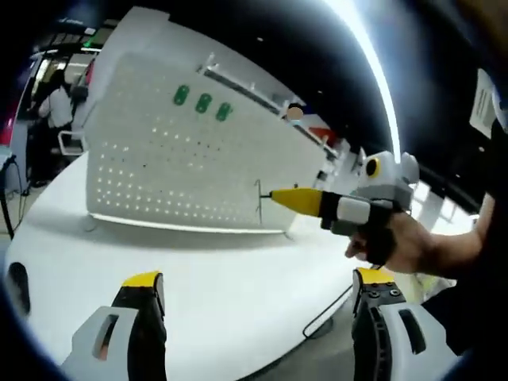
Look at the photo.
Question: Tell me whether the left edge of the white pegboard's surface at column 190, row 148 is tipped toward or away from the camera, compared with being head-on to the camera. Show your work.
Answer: Normal (right, down, forward): x=0.52, y=0.43, z=-0.74
Result: toward the camera

